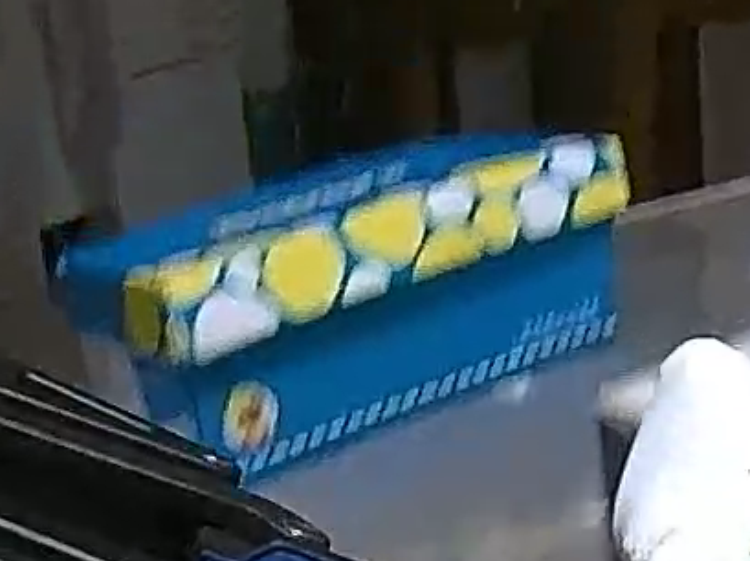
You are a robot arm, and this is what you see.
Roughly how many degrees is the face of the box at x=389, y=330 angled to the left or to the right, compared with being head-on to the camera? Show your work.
Normal (right, down, forward): (0.49, 0.20, -0.85)
Result: Right by 31°
